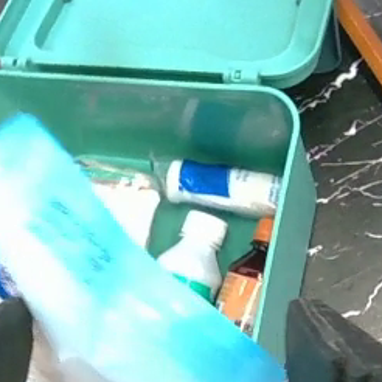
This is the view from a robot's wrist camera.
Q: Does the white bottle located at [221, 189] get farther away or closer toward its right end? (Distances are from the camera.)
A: Closer.
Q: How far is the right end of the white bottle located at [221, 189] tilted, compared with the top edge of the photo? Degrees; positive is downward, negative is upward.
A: 9
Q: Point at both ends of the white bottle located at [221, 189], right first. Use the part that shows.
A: [278, 198] and [165, 179]
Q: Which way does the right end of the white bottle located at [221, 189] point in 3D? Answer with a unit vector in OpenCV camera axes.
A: x=0.94, y=0.16, z=-0.30
